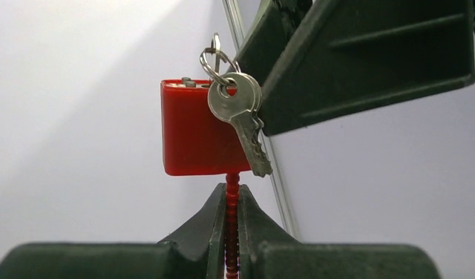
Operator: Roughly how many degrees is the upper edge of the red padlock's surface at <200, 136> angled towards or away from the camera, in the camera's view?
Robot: 20° towards
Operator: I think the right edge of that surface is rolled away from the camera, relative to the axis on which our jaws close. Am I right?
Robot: Yes
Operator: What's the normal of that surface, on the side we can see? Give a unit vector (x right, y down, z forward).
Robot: (0.14, 0.35, -0.93)
